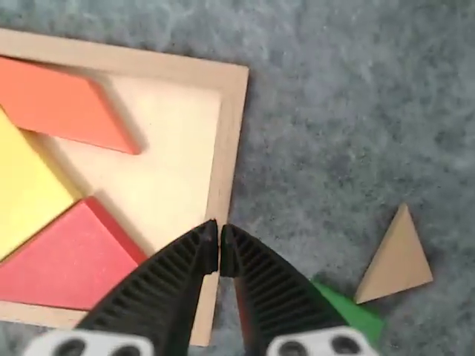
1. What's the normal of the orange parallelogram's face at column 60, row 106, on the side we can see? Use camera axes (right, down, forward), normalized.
x=0.00, y=0.13, z=-0.99
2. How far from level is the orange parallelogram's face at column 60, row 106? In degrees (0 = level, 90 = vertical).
1°
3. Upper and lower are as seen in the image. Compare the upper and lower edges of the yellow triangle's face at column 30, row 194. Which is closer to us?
upper
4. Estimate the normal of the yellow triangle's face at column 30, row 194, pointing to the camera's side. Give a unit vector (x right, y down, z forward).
x=-0.02, y=0.15, z=-0.99
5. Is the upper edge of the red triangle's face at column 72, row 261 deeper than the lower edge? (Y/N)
N
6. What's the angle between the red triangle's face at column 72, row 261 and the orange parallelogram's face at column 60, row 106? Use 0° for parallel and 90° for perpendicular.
2°
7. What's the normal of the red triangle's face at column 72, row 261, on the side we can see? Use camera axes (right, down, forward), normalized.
x=0.01, y=0.17, z=-0.99
